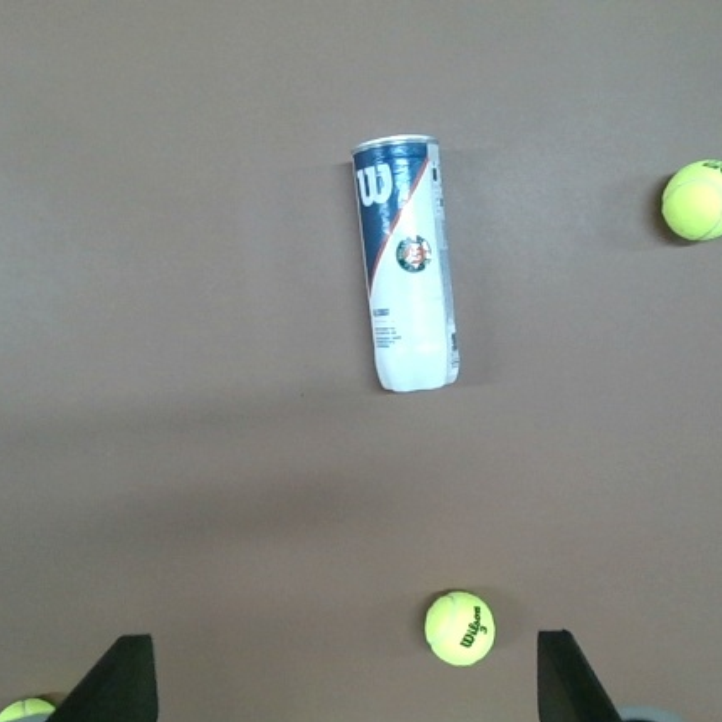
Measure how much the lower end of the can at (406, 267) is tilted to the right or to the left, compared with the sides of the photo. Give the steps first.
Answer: Ends: lower (417, 390); upper (394, 136)
Result: 5° right
